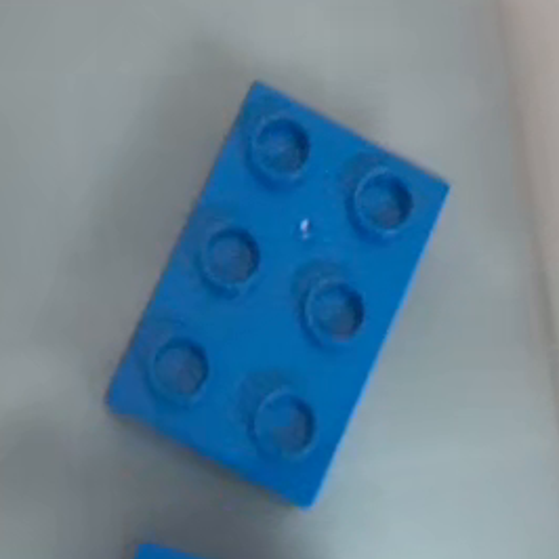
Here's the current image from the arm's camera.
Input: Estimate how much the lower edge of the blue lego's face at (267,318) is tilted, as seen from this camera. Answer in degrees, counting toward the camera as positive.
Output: 8
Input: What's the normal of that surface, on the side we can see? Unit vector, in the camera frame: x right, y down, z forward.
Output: [0.09, -0.17, -0.98]
